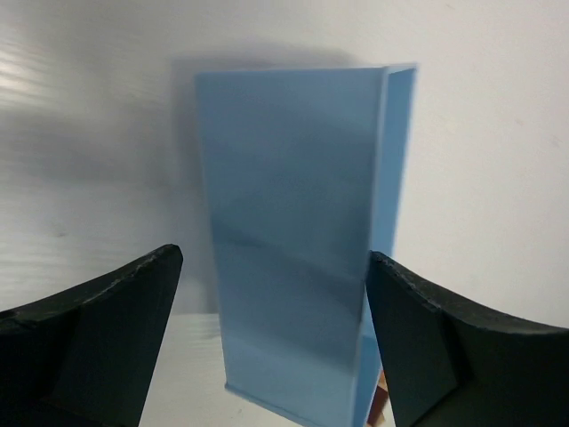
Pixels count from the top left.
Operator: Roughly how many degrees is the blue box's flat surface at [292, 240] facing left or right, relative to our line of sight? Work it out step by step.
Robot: Normal (right, down, forward): [-0.37, 0.34, -0.86]
Result: left by 23 degrees
